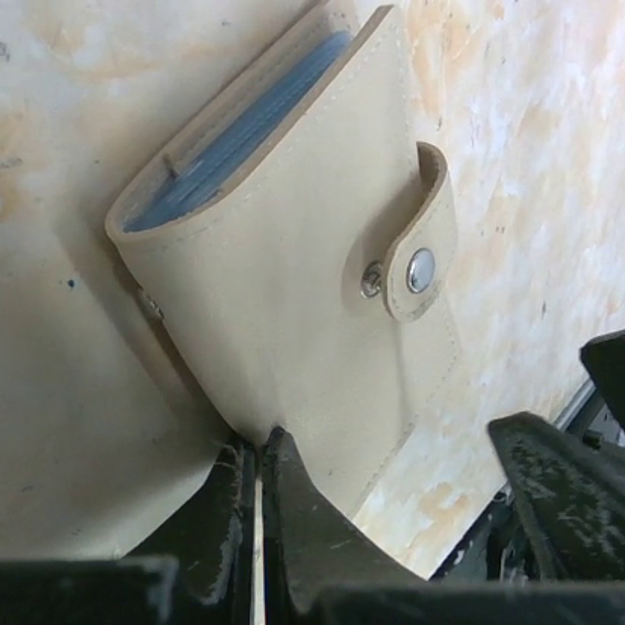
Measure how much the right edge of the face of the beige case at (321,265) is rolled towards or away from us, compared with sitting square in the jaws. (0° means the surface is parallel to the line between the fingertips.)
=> 49 deg away from us.
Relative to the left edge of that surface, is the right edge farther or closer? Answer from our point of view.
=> Farther.
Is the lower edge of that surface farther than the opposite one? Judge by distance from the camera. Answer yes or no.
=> Yes.
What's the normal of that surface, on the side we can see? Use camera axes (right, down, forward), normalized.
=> [0.80, 0.29, -0.52]
